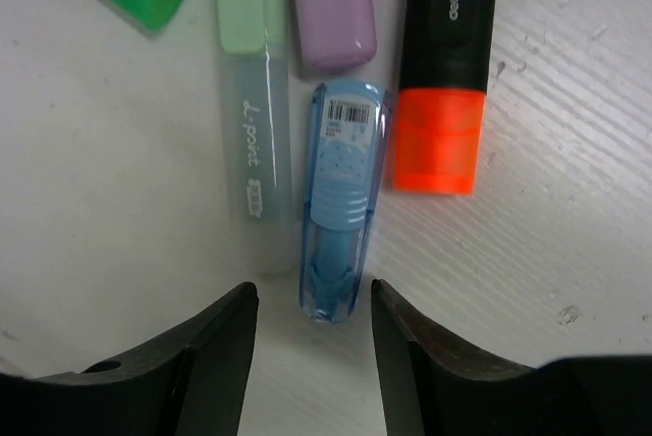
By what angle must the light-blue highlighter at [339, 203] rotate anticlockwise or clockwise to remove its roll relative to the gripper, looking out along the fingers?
turn it anticlockwise by 8 degrees
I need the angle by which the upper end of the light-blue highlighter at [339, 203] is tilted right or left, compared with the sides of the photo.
right by 6 degrees
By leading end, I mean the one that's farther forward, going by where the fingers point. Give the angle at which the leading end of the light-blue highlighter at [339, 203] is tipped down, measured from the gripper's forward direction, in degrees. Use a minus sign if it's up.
-55
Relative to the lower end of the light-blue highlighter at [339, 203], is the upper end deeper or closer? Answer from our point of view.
closer
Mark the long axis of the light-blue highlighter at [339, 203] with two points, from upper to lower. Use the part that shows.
[353, 79] and [326, 322]
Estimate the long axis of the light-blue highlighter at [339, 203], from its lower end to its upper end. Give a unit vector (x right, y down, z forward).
[0.10, -0.97, -0.21]
